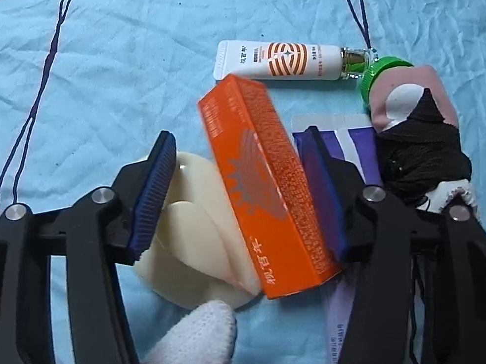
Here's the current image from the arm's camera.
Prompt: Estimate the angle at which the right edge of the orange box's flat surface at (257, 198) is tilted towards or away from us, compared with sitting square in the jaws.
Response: 40 degrees towards

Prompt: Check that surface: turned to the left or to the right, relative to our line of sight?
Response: Left

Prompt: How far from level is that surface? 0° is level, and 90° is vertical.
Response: 41 degrees

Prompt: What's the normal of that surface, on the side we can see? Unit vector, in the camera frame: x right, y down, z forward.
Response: [-0.61, -0.02, -0.79]

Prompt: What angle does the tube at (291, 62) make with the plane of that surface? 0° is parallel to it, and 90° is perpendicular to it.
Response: 30 degrees

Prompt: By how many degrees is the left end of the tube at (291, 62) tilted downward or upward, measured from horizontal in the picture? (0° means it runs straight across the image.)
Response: 2 degrees up

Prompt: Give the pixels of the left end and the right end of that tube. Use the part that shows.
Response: (213, 59) and (368, 65)

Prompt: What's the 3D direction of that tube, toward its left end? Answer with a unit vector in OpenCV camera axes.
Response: [-0.98, -0.10, 0.14]

